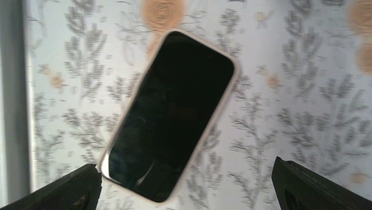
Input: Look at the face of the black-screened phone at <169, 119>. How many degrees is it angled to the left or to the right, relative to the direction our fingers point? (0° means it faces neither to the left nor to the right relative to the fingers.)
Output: 4 degrees right
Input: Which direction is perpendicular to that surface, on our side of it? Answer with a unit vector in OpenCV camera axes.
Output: [0.03, 0.06, -1.00]
